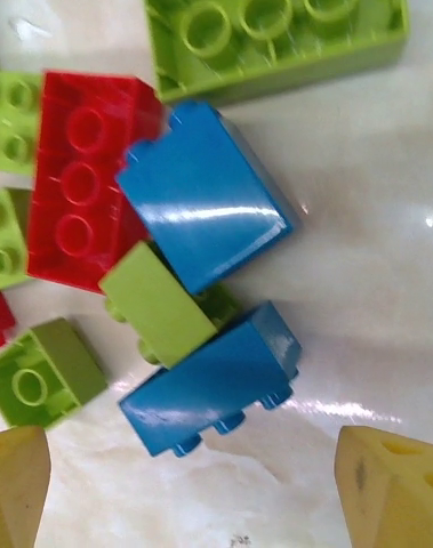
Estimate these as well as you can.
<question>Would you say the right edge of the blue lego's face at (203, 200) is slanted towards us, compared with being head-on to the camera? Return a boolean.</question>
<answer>true</answer>
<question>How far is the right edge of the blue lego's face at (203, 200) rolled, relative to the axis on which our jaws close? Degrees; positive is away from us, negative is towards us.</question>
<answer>-20</answer>
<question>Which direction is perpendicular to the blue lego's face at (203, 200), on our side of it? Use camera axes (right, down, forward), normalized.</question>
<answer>x=-0.29, y=0.08, z=-0.95</answer>
